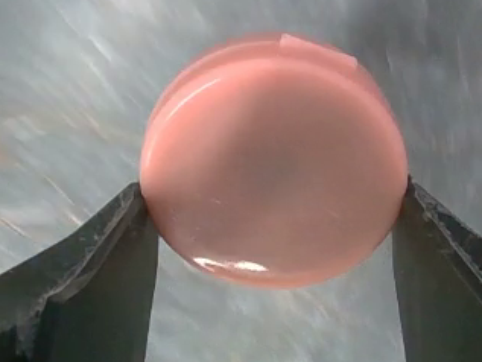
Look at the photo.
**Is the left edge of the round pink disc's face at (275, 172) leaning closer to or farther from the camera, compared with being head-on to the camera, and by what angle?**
3 degrees farther from the camera

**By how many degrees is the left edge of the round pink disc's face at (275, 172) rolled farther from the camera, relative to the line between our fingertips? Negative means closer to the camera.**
2

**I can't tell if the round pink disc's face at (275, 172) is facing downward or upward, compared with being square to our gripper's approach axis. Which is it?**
upward

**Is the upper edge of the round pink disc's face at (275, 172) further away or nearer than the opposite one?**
nearer

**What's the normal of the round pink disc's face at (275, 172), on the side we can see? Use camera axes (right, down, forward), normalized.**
x=-0.10, y=0.42, z=-0.90

